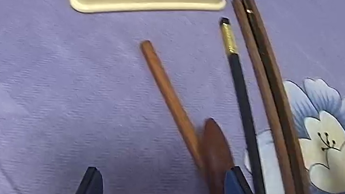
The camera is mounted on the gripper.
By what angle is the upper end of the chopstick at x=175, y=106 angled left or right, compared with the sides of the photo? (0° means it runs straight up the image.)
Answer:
26° left.
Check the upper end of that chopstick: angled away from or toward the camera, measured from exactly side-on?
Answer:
Away.
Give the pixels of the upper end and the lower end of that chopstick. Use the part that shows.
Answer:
x=143, y=41 and x=206, y=172
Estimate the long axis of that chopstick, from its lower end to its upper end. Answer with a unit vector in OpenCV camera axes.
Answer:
[-0.39, -0.80, 0.45]
